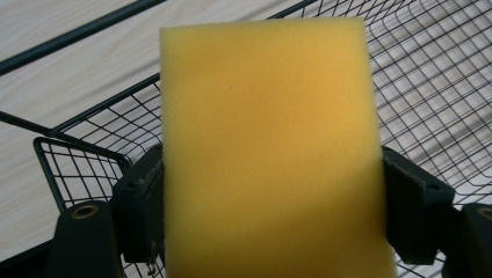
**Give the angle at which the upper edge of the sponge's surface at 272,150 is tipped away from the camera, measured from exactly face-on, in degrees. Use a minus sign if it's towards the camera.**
0

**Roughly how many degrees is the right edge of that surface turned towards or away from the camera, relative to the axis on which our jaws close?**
away by 2 degrees

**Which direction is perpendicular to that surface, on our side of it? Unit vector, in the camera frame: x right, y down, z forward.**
[0.04, -0.05, -1.00]

